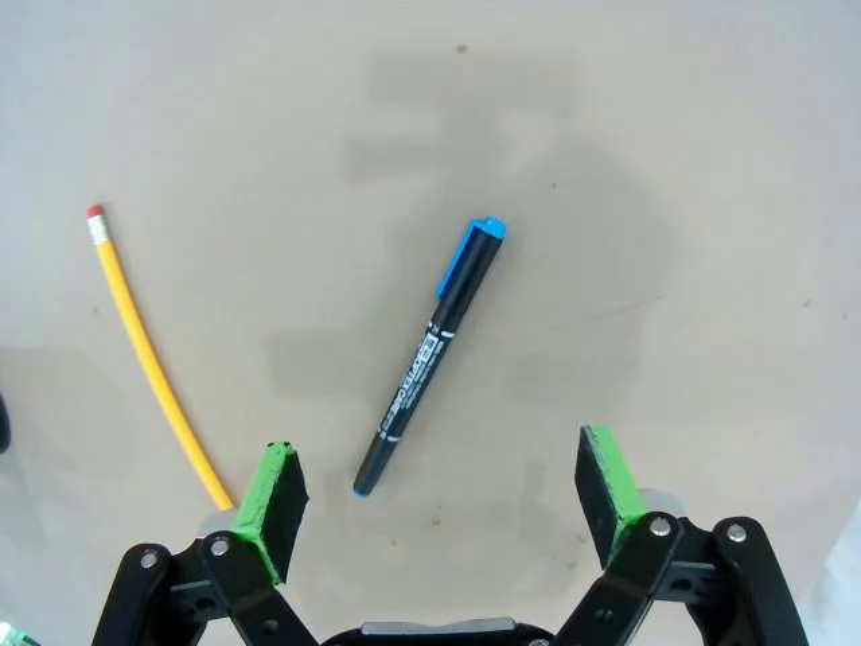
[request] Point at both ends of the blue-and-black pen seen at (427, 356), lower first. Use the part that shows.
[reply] (358, 495) and (495, 218)
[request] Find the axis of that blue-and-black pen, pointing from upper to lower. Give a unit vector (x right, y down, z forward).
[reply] [-0.42, 0.87, 0.28]
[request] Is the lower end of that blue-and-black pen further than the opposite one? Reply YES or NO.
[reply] YES
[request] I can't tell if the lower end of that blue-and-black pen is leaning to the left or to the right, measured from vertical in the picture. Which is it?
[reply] Left
